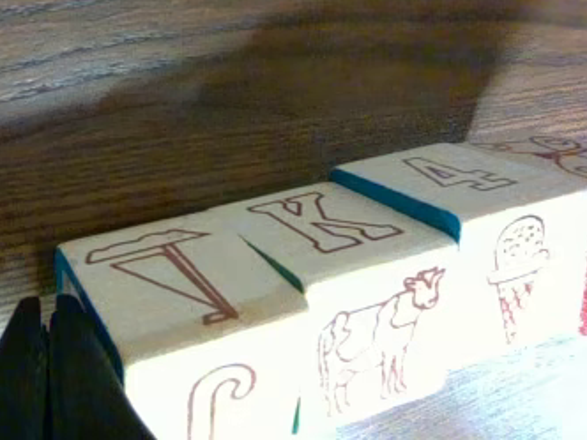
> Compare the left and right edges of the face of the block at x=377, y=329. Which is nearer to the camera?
the left edge
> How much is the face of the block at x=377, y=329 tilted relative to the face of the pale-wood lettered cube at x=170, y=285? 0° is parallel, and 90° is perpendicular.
81 deg
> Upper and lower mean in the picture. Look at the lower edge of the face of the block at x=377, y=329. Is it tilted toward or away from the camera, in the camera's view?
away from the camera
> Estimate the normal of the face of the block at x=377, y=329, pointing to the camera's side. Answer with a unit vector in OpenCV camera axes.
(0.62, 0.37, -0.69)
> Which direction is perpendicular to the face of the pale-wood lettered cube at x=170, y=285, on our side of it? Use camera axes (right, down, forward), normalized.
(0.16, -0.83, -0.53)
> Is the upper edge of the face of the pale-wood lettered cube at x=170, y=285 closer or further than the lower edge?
further
